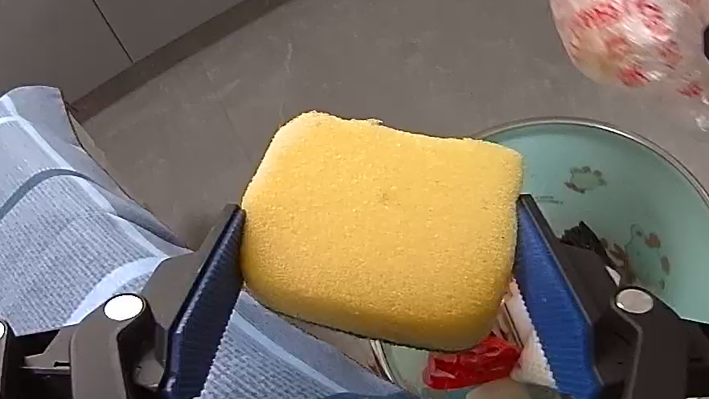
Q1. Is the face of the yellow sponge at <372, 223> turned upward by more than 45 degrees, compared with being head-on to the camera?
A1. no

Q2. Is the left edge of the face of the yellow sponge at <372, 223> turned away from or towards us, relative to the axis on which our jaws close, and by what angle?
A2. away from us by 5 degrees

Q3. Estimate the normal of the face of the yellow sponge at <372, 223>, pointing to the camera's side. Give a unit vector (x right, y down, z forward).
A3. (-0.10, -0.48, -0.87)

